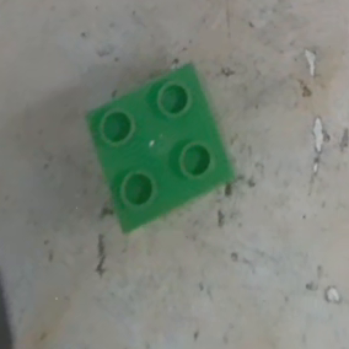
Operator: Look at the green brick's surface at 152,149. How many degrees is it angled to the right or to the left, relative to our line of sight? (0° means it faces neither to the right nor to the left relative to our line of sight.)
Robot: 8 deg to the left
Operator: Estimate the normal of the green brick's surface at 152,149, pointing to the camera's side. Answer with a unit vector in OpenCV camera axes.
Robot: x=-0.12, y=0.02, z=-0.99
